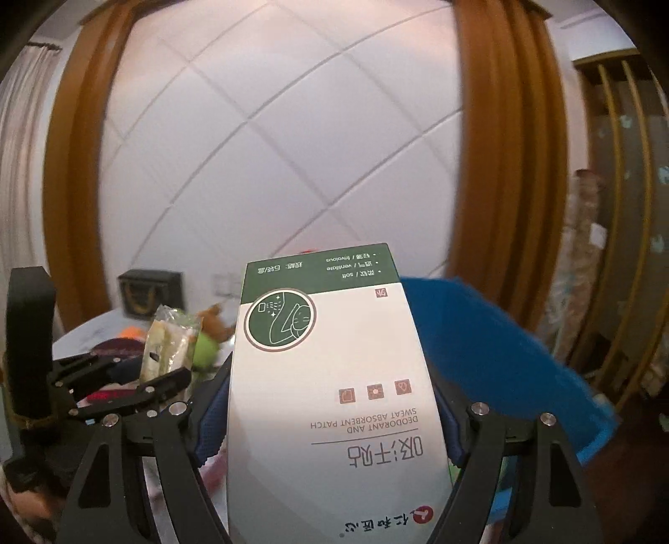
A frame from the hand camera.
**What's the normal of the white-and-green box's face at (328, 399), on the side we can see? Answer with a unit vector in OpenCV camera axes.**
[-0.11, -0.67, -0.73]

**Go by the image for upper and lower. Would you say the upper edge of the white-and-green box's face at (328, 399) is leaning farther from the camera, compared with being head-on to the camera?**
yes

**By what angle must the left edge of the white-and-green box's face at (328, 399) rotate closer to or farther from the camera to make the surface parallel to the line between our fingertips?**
turn it closer to the camera by 7°

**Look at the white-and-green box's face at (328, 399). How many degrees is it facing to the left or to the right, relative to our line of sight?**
left by 8°

